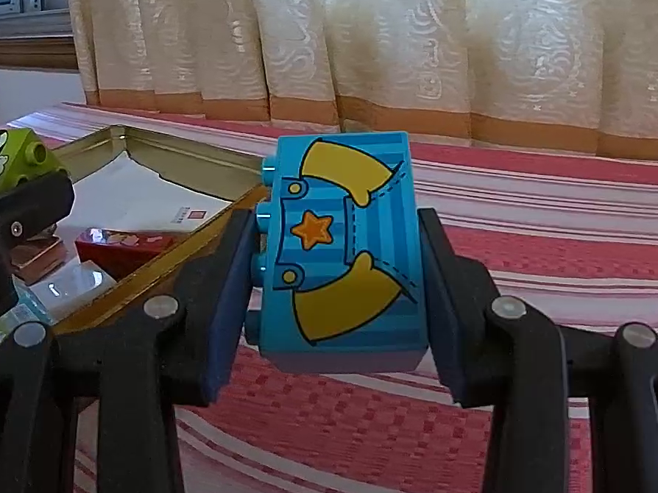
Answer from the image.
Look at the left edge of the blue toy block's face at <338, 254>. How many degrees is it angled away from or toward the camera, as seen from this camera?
4° away
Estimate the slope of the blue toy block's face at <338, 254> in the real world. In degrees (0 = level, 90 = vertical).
29°
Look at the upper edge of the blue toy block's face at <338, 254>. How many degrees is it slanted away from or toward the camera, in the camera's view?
25° away
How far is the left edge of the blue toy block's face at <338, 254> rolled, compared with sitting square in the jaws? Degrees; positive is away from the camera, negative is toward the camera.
5
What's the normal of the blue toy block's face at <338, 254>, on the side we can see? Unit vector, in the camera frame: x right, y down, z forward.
x=-0.08, y=-0.43, z=-0.90
